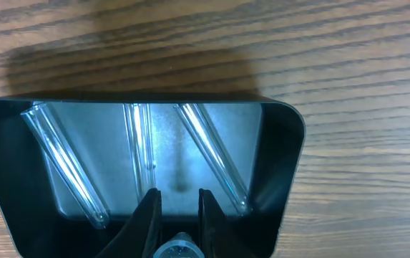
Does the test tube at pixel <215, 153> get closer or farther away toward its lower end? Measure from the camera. farther away
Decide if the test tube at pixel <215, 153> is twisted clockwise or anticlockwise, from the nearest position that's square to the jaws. anticlockwise
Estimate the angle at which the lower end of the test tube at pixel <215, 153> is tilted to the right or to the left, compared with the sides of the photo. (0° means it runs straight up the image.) 29 degrees to the right
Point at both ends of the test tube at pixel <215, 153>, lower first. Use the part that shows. <248, 212> and <185, 99>
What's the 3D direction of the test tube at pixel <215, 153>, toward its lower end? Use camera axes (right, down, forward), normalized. (0.45, 0.81, 0.39)
